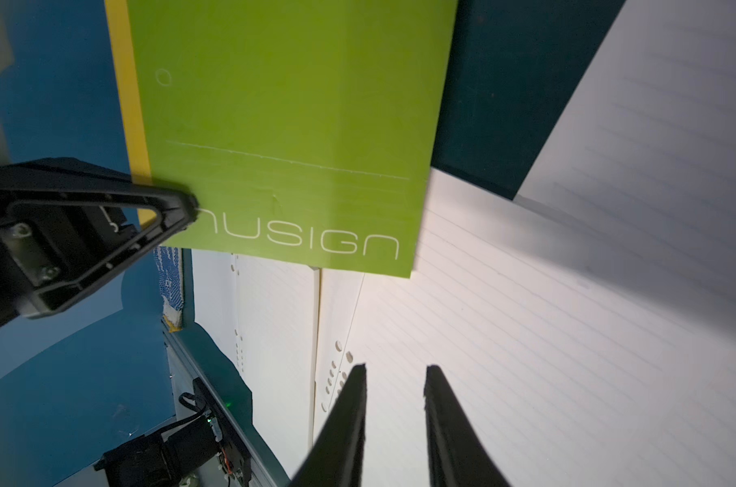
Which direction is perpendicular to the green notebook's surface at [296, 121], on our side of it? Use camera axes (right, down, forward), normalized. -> (-0.03, 0.37, -0.93)
